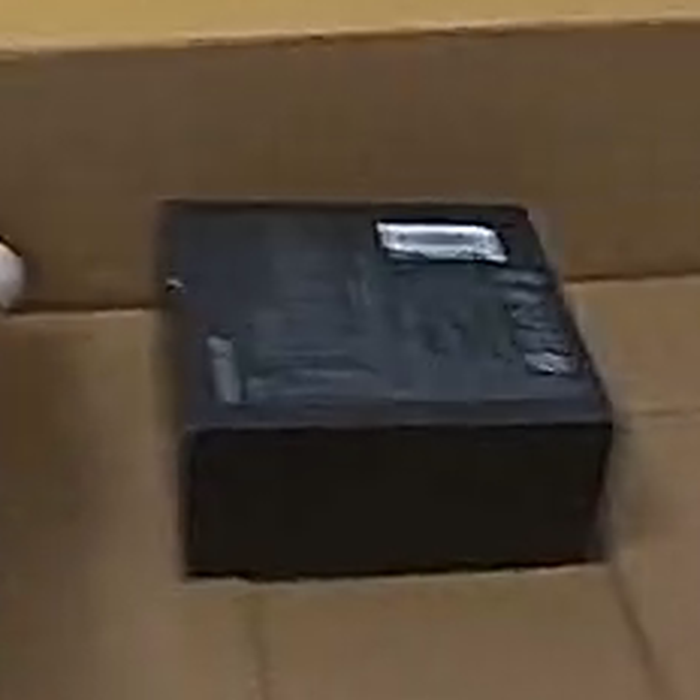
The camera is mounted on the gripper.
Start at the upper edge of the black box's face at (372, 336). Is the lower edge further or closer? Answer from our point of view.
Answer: Closer.
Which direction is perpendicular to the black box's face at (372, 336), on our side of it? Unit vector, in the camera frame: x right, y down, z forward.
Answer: x=0.06, y=-0.83, z=-0.55
